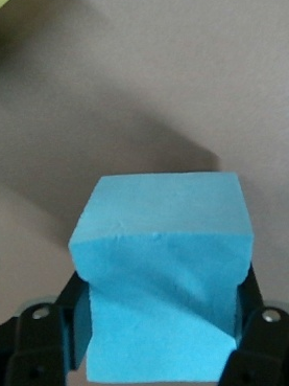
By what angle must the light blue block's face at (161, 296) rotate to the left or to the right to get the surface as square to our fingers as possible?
turn it 1° right
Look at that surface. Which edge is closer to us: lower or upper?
upper
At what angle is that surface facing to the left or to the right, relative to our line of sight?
5° left
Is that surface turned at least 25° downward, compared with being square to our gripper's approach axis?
no
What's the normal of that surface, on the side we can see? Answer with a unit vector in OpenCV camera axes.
[-0.12, 0.45, -0.89]
